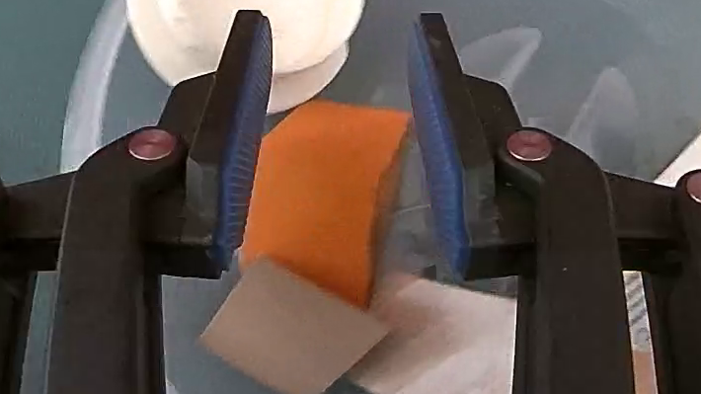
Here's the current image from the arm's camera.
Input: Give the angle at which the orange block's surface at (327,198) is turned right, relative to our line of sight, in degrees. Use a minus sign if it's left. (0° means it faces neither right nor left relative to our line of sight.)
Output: -10
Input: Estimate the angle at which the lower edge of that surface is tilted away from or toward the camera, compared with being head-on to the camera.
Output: Toward the camera by 6°.
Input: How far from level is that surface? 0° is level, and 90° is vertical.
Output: 8°.
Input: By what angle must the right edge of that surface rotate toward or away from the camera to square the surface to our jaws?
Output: Turn it away from the camera by 9°.
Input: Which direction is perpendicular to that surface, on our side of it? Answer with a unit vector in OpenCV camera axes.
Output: [-0.13, -0.11, -0.98]
